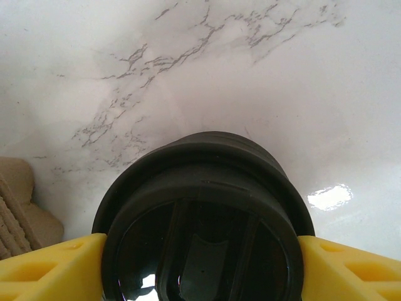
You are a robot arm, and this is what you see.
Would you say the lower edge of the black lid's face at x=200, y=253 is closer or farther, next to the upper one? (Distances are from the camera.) Farther
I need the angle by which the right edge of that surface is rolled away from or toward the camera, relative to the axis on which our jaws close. 3° toward
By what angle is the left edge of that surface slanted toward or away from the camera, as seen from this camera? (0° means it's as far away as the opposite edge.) 4° away
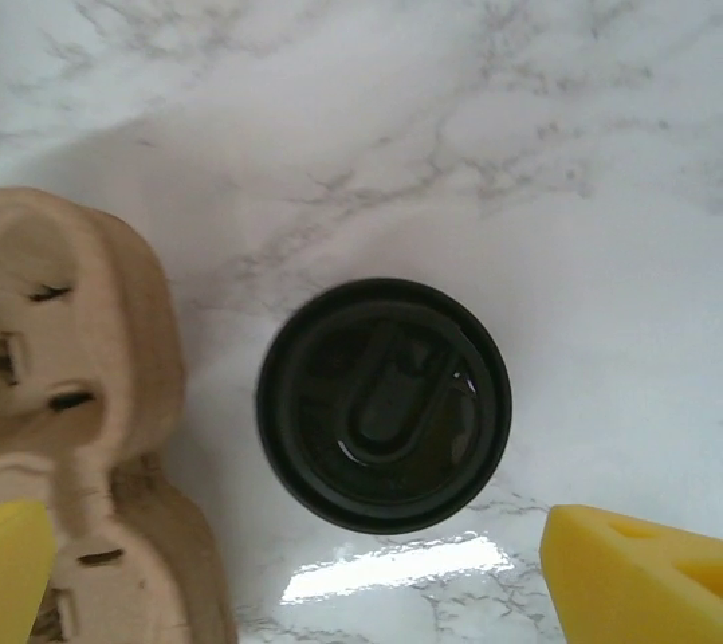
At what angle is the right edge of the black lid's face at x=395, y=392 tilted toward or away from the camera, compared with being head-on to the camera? 3° toward
